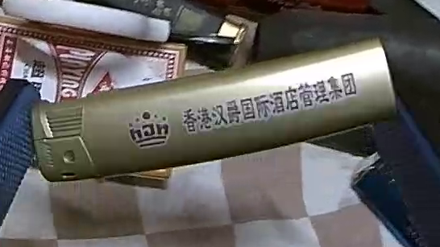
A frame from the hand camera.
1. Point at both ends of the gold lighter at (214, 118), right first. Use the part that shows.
(392, 75) and (33, 146)
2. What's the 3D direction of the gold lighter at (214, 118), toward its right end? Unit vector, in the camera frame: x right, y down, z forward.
(0.98, -0.20, -0.08)
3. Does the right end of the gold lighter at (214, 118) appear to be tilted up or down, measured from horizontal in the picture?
Up
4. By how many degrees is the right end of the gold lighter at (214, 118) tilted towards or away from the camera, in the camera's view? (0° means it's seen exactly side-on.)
Towards the camera by 6°
